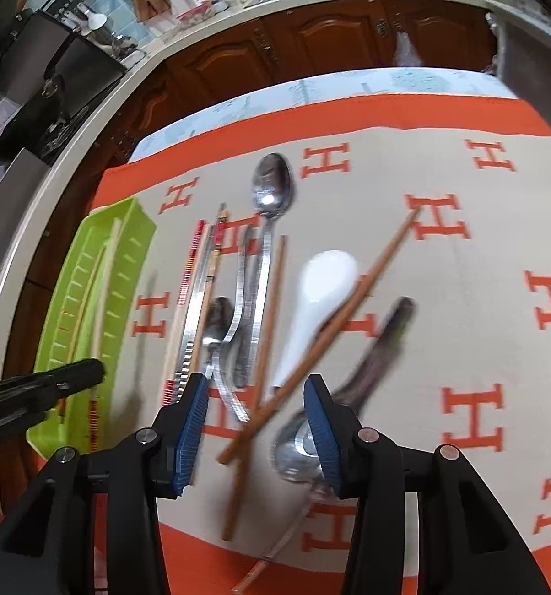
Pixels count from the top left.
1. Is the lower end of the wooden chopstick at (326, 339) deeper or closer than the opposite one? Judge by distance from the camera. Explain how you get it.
Ends: lower (220, 463); upper (418, 206)
Axis, upper to lower (right, down, forward): (-0.62, 0.77, -0.11)
Result: closer
